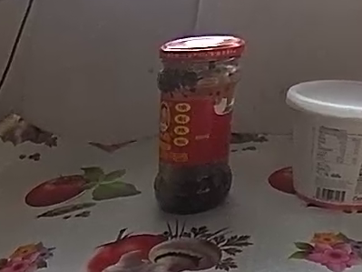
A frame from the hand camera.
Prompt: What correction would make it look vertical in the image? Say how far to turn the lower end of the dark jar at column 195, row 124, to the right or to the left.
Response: Turn it to the right by 5°.

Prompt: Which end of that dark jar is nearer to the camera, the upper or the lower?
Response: The upper end.

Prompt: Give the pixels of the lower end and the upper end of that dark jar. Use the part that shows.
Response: column 190, row 213 and column 205, row 35

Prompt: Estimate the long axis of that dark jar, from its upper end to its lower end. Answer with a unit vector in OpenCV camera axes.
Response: x=0.01, y=0.95, z=0.30

